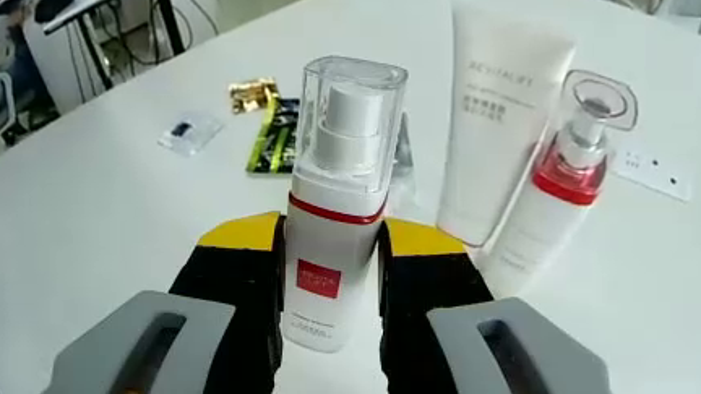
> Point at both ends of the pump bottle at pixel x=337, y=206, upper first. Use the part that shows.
x=361, y=59 and x=308, y=350
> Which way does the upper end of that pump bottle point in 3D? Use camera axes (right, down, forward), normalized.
[0.15, -0.83, -0.53]
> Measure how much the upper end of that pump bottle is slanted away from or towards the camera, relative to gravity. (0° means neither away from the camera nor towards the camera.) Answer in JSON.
{"direction": "away", "degrees": 18}
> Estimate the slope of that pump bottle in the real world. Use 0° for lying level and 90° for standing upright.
67 degrees
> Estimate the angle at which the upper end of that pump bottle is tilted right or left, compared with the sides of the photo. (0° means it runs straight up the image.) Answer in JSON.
{"direction": "right", "degrees": 10}
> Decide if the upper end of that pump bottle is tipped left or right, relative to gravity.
right
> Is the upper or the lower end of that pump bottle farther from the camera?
the lower end
